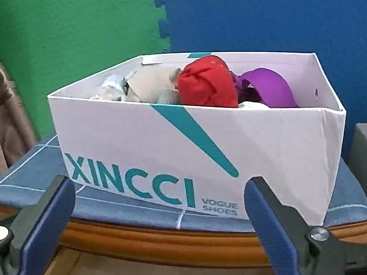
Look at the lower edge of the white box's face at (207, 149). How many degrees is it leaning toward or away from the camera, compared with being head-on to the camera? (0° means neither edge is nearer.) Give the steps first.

Normal (right, down, forward): [-0.35, 0.48, -0.80]
Result: 33° away from the camera.

